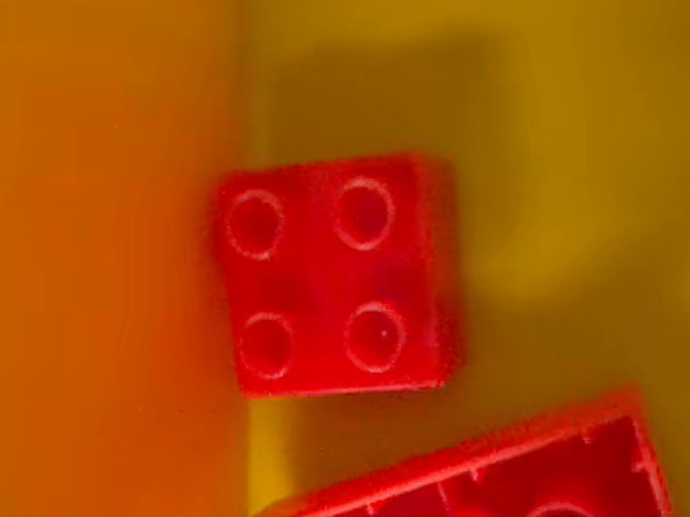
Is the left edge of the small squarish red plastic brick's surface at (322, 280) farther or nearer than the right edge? Farther
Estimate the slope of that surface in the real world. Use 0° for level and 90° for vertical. 3 degrees
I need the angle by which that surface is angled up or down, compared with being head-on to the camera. Down by 5 degrees
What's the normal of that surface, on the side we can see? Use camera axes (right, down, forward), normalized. x=-0.28, y=0.06, z=-0.96
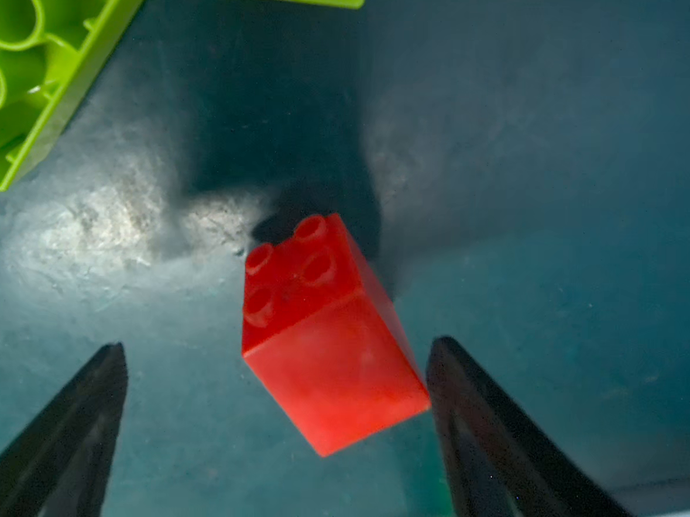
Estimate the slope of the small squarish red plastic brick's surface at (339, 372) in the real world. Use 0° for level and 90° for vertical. 3 degrees
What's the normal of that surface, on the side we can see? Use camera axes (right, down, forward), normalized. x=0.17, y=0.54, z=-0.82
